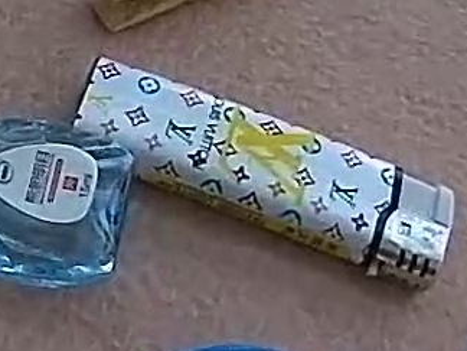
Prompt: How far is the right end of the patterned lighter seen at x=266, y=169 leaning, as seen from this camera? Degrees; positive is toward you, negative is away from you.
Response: -4

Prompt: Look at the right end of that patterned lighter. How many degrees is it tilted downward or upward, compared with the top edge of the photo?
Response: down by 24 degrees

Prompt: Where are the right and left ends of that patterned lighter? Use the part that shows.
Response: x=445, y=254 and x=82, y=90

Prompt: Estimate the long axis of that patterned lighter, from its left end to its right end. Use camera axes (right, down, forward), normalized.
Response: [0.92, 0.39, 0.04]

